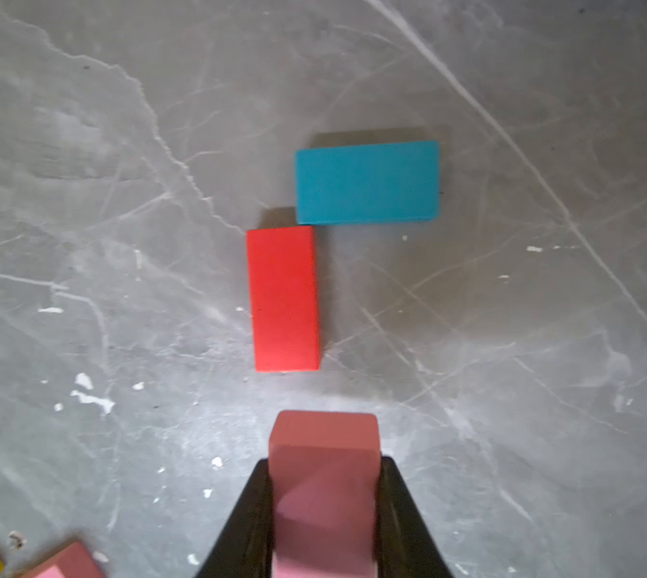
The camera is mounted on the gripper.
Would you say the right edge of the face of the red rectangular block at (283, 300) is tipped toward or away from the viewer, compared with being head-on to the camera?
toward the viewer
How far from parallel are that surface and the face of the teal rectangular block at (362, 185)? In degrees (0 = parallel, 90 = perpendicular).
1 degree
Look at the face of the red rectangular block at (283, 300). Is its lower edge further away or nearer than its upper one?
further away
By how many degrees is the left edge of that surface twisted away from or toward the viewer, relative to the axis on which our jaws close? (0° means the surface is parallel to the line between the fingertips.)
away from the viewer by 5 degrees
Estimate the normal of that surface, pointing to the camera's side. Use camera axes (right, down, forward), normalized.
x=-0.08, y=0.11, z=-0.99
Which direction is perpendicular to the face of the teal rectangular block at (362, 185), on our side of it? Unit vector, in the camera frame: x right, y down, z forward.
x=-0.07, y=0.11, z=-0.99
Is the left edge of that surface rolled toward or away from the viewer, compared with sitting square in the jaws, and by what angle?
away from the viewer by 5 degrees
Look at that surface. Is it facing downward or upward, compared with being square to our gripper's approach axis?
upward
